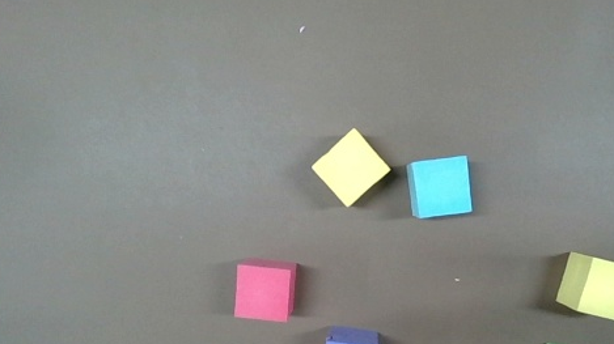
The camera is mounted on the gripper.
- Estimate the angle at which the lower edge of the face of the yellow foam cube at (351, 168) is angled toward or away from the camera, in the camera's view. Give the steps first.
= Normal (right, down, forward): x=-0.10, y=-0.05, z=-0.99
Result: Toward the camera by 3°
